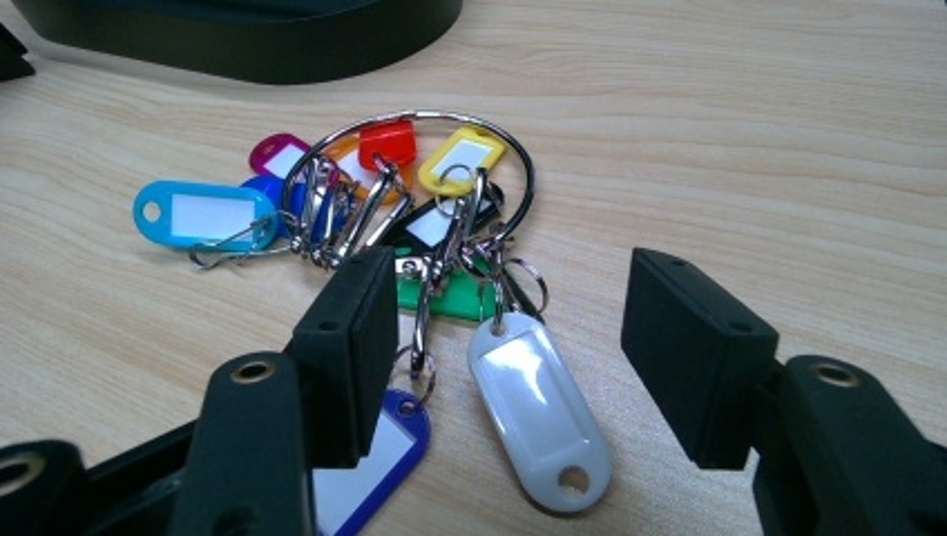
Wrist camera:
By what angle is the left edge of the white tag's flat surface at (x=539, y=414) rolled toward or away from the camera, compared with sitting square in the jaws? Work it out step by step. Normal (right, down, forward): x=-0.06, y=-0.39, z=-0.92
Line between the fingertips: x=1.00, y=0.01, z=0.01
Result: 4° away from the camera
